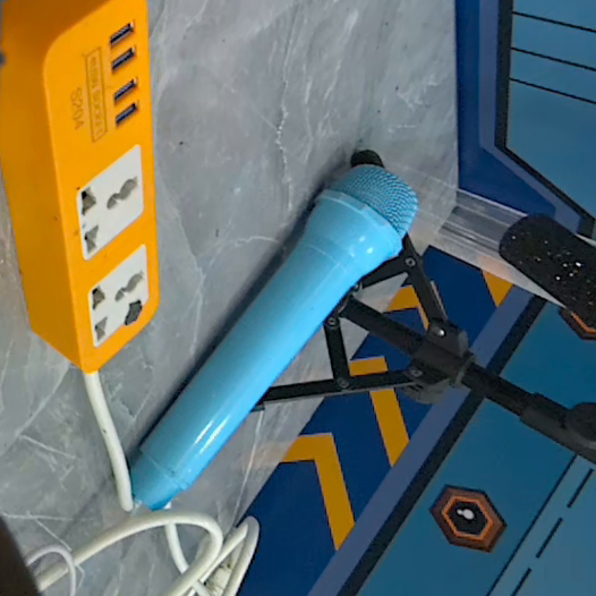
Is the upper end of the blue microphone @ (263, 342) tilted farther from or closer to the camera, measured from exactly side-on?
Farther.
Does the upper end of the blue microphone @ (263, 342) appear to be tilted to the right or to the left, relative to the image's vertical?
Right.
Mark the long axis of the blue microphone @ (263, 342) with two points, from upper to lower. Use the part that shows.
(394, 175) and (137, 501)
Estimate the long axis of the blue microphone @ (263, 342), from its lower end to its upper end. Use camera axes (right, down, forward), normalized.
x=0.59, y=-0.77, z=0.24
